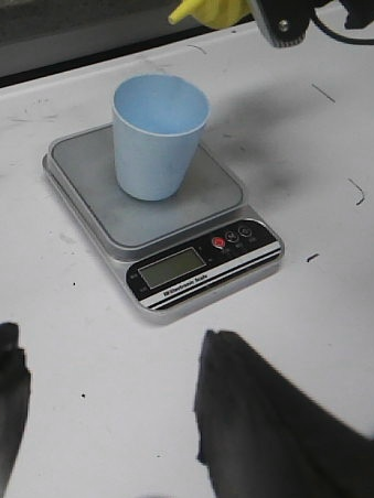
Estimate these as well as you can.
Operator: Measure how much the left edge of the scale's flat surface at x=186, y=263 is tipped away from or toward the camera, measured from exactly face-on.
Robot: 16° toward the camera.
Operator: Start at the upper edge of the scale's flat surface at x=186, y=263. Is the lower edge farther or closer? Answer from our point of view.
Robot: Closer.
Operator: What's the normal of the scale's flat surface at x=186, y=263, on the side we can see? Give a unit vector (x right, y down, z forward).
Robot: (0.24, -0.55, -0.80)
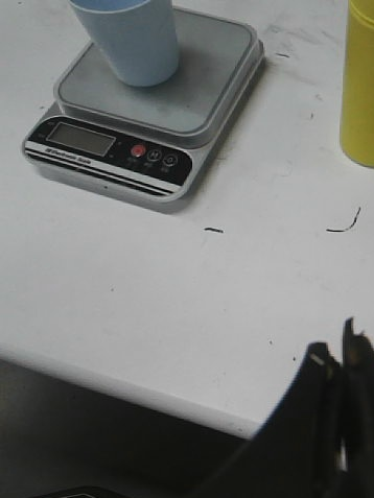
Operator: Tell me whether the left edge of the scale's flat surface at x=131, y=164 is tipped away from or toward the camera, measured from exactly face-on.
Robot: Away from the camera.
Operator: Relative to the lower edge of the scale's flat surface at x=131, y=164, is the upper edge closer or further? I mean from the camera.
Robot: Further.
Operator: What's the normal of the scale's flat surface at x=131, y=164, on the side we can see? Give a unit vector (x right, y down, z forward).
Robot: (-0.25, -0.38, -0.89)
